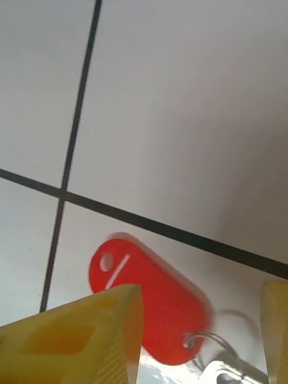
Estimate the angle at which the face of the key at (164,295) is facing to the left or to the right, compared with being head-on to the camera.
Left by 33°
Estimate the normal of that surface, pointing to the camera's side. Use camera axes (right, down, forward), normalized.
[-0.58, -0.05, -0.82]
